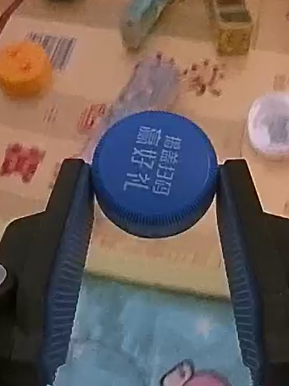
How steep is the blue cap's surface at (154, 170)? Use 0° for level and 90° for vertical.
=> 9°.
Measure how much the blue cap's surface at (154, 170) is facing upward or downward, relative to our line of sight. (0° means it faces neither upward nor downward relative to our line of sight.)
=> Up by 23°.
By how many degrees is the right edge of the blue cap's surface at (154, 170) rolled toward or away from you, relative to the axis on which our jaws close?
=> Toward by 1°.
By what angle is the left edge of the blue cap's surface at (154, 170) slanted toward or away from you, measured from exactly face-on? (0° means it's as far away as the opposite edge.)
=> Away by 2°.
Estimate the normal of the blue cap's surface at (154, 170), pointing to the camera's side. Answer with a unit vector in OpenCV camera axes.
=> x=-0.04, y=-0.36, z=-0.93
